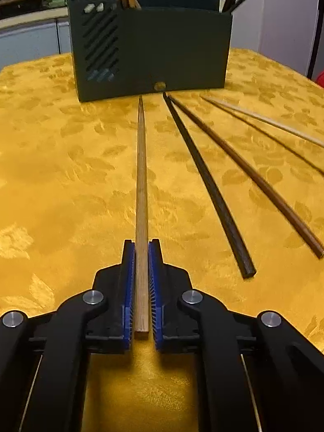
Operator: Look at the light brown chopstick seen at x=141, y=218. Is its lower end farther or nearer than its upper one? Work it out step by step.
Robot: Ends: lower x=141, y=339; upper x=141, y=97
Axis, upper to lower (right, down, forward): (0.06, 0.70, -0.71)
Result: nearer
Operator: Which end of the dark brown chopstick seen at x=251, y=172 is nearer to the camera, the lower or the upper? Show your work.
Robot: Ends: upper x=170, y=97; lower x=323, y=256
Axis, lower to upper (right, down, forward): (-0.40, -0.71, 0.58)
Result: lower
